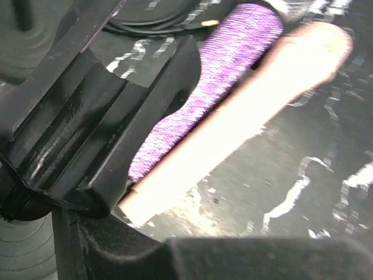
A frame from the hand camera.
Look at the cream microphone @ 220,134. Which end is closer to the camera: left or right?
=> Left.
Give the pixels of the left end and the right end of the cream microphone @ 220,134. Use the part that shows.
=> 127,217 and 340,28
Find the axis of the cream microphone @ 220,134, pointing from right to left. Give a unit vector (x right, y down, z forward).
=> [-0.70, 0.68, -0.23]
